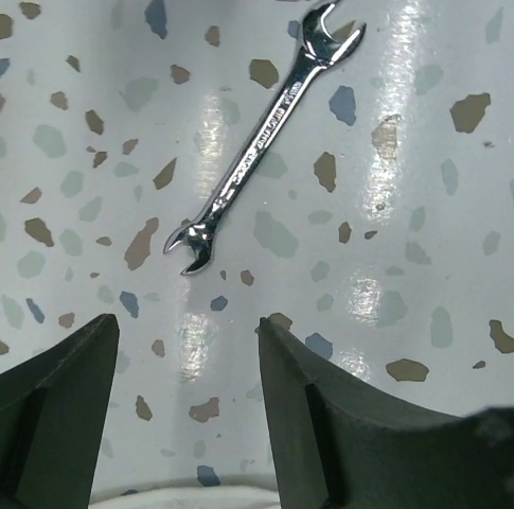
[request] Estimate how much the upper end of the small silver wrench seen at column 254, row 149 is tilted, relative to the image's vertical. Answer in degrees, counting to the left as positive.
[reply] -33
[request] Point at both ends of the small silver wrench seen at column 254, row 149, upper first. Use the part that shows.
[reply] column 347, row 5 and column 176, row 270
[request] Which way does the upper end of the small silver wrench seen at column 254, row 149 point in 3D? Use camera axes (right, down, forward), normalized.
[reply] (0.56, -0.82, -0.12)
